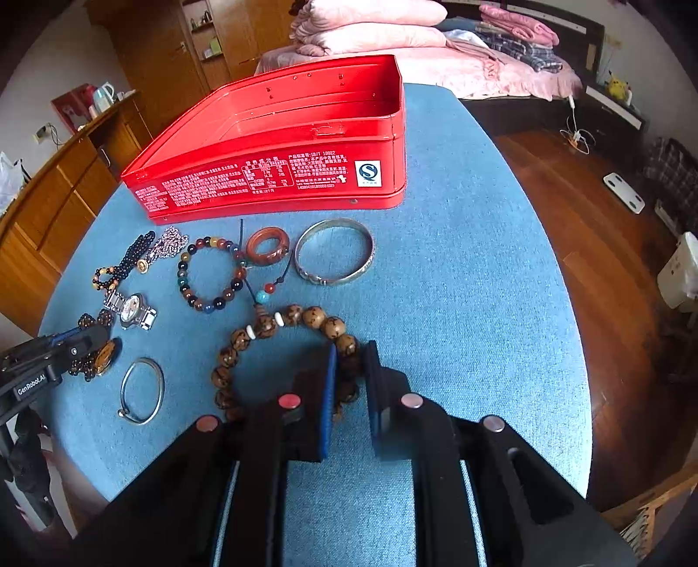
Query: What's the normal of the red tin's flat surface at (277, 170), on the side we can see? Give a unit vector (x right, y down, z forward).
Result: x=-0.12, y=0.84, z=-0.53
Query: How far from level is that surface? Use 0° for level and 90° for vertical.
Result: 90 degrees
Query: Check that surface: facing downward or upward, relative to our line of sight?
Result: down
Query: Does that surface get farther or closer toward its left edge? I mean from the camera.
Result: farther
